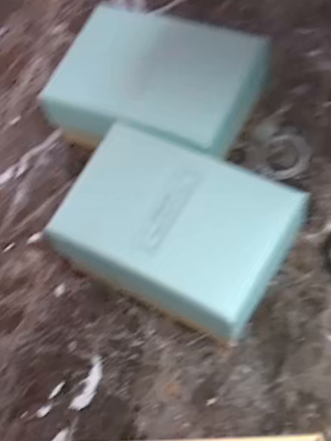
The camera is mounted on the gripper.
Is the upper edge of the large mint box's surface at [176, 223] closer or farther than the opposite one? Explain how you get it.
Normal (right, down, forward): [-0.15, -0.55, -0.82]
Result: Farther.

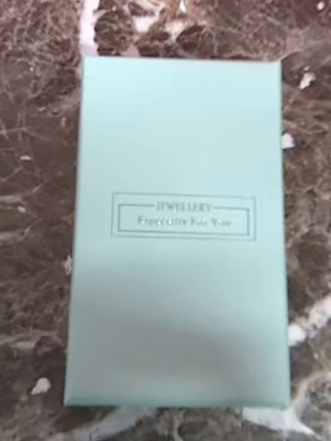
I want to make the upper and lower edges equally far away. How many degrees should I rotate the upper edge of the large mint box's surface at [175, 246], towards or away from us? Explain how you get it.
Normal (right, down, forward): [0.03, -0.18, -0.98]
Result: Turn it 8° towards us.

